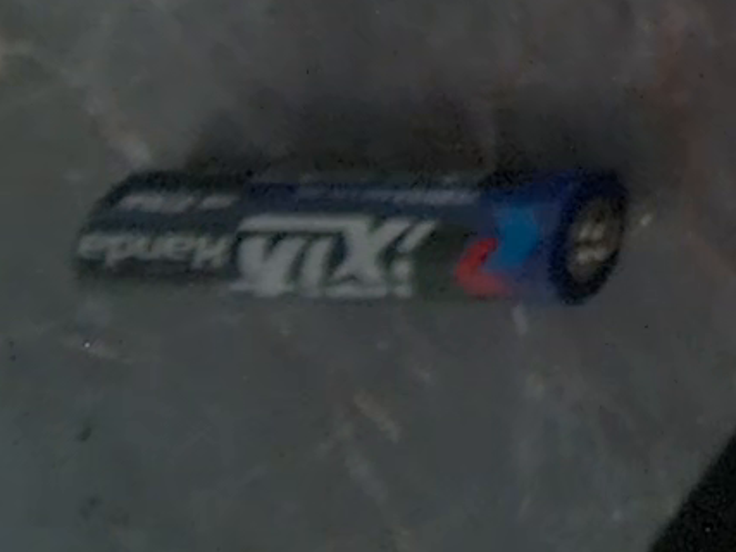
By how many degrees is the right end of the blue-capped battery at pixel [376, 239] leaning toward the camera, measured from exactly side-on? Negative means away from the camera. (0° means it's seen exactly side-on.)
39
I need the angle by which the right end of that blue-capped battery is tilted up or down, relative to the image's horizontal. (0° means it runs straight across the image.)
2° down.
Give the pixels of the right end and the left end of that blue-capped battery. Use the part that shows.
[620, 246] and [78, 231]
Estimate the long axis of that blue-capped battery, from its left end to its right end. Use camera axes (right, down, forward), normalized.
x=0.77, y=0.14, z=-0.62
